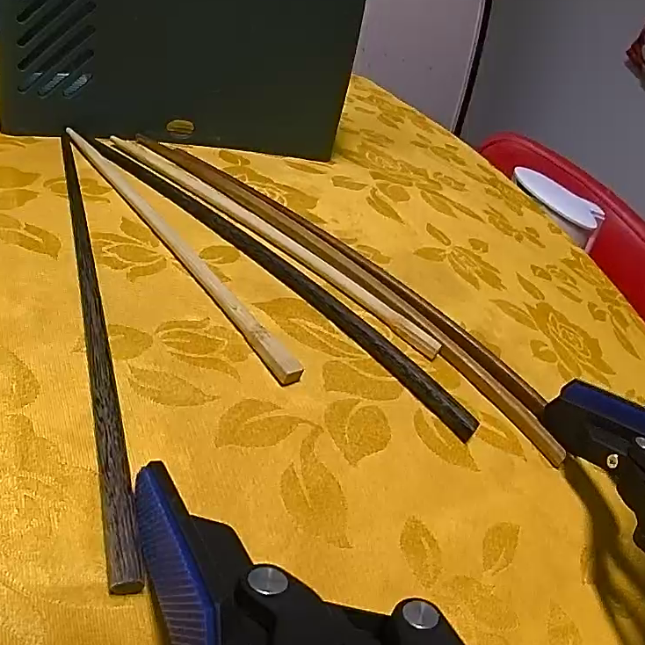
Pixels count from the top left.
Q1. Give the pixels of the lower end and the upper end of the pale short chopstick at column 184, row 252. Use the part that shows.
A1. column 293, row 383 and column 65, row 130

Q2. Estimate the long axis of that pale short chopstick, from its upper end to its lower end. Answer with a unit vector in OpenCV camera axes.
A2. (0.62, 0.63, -0.47)

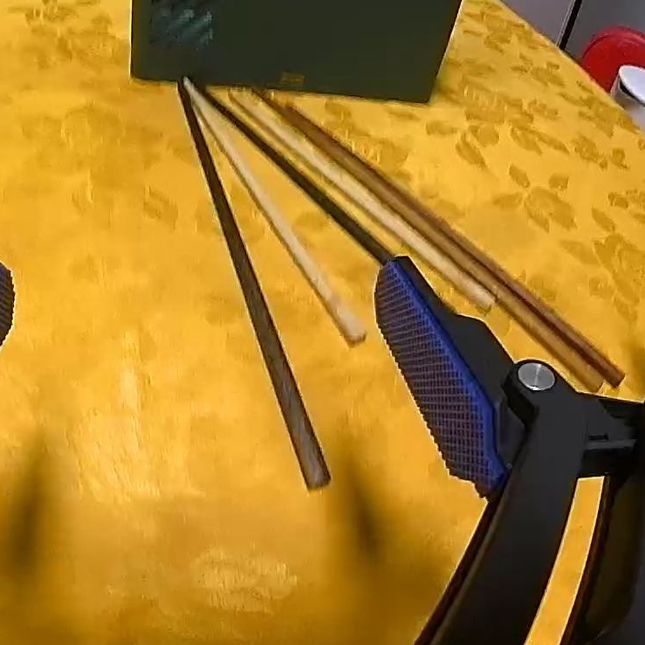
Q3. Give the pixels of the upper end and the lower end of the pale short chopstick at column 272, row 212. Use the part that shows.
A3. column 183, row 82 and column 359, row 343

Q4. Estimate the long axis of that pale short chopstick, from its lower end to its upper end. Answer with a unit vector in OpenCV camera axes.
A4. (-0.49, -0.77, 0.41)

